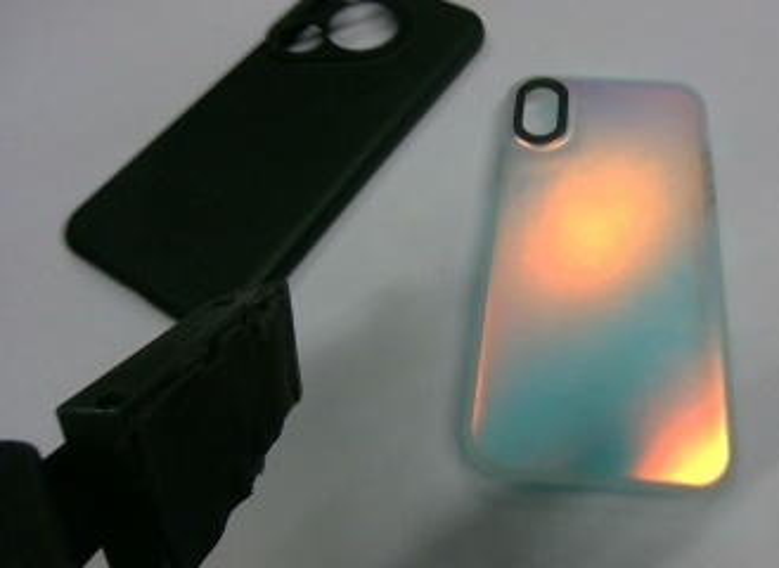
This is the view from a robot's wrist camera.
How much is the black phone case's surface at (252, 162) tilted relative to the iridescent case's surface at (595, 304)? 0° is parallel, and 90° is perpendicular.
1 degree
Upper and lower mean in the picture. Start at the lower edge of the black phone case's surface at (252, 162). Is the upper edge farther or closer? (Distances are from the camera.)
farther
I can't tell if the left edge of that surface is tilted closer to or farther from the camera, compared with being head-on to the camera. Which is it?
farther
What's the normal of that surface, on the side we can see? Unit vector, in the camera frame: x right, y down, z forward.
x=-0.20, y=-0.42, z=-0.89
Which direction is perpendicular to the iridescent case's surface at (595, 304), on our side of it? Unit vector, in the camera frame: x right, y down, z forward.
x=-0.21, y=-0.43, z=-0.88
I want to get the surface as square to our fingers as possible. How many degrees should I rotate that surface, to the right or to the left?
turn it right by 1 degree
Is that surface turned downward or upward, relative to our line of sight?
up
